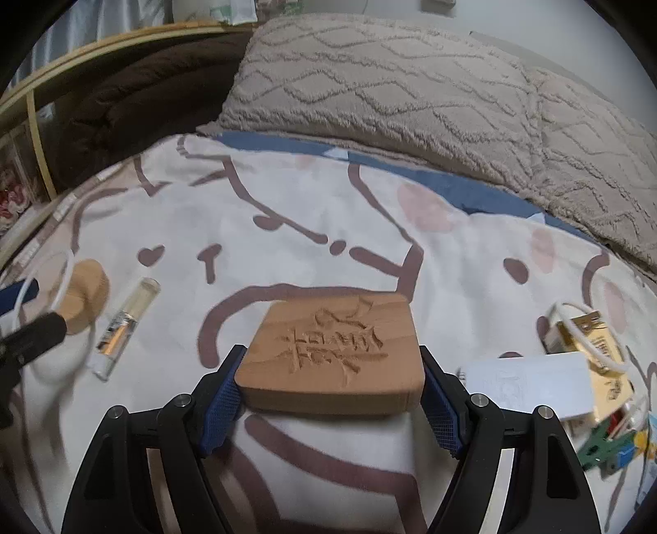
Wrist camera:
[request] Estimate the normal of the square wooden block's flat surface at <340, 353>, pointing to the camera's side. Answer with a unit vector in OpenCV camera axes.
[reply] x=-0.10, y=-0.84, z=-0.53
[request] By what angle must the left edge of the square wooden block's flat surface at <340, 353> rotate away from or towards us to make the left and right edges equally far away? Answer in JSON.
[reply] {"turn": "towards", "degrees": 5}
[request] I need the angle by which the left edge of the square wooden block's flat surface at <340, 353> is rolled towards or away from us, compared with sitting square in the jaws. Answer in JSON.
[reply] {"direction": "away", "degrees": 6}
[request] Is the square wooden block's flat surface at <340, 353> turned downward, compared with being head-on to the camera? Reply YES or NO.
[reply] NO
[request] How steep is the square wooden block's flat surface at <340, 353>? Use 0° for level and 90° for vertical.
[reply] 14 degrees
